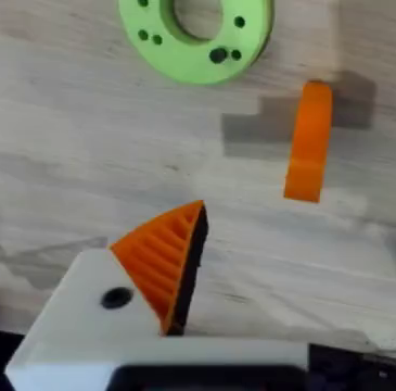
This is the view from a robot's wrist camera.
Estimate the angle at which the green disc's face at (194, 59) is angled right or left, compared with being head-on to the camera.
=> left by 18°
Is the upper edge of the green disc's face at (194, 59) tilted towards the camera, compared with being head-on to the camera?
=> yes
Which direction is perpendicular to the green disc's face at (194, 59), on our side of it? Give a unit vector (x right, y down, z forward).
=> [-0.29, 0.49, -0.82]
